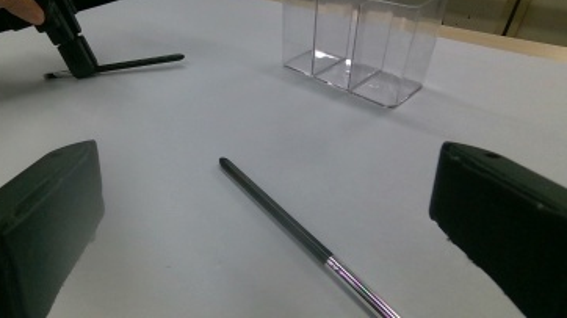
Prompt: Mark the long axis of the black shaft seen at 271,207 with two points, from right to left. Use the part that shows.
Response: 328,259 and 220,158

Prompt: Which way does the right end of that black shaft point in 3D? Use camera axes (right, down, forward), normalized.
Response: x=0.66, y=0.51, z=-0.56

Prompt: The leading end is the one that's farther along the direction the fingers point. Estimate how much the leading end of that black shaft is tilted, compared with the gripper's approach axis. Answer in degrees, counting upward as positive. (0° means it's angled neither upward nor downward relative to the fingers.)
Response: 15

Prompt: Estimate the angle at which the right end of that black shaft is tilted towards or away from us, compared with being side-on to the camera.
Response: 32 deg towards

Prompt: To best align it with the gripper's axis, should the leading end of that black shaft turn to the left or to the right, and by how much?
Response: turn it 36 deg right

